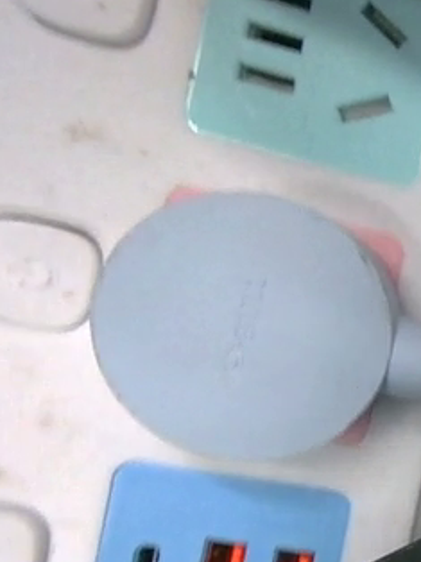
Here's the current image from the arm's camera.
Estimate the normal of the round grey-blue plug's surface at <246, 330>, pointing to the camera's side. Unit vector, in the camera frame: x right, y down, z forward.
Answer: (-0.23, -0.04, -0.97)
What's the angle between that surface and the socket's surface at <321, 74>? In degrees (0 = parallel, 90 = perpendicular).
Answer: 2°
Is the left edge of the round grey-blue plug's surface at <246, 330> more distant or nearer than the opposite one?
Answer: more distant
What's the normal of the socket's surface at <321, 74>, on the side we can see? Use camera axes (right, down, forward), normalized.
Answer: (-0.27, -0.03, -0.96)
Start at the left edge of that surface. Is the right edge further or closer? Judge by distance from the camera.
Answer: closer
